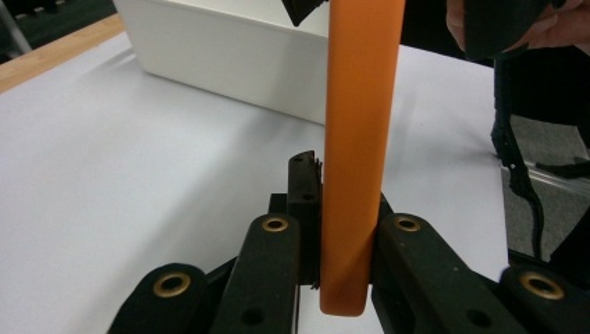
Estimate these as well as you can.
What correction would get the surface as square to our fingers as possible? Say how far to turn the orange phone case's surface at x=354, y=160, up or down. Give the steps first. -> Normal (right, down, forward): (-0.07, 0.36, -0.93)
Fingers: (0.00, -0.30, 0.95)
Result: Turn it up by 4°
